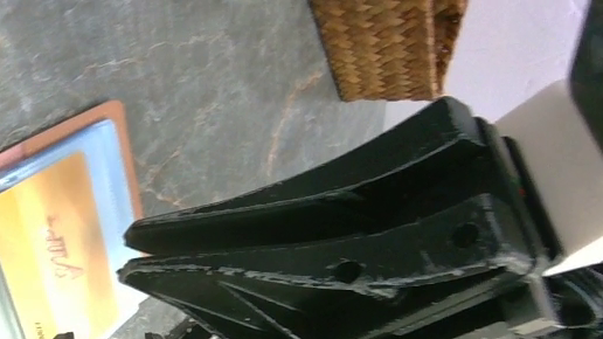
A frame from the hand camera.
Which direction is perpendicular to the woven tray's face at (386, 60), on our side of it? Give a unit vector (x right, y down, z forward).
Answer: [-0.25, 0.88, -0.41]
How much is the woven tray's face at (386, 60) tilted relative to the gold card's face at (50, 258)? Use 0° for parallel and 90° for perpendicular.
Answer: 90 degrees
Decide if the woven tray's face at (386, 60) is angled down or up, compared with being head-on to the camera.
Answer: Down
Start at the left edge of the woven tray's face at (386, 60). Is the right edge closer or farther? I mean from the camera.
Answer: Closer
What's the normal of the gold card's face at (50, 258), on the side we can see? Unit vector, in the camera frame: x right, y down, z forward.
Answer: [0.94, 0.12, -0.32]
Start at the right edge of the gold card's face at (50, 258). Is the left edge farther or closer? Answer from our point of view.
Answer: Closer
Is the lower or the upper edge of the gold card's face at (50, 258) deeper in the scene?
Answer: Lower
